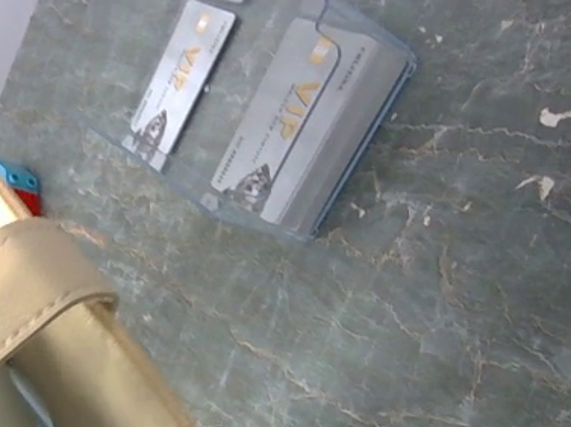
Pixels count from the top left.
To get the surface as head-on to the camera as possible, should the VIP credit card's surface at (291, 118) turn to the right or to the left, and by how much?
Turn it to the right by 43°
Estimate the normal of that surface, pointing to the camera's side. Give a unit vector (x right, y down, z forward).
[-0.64, -0.26, -0.73]
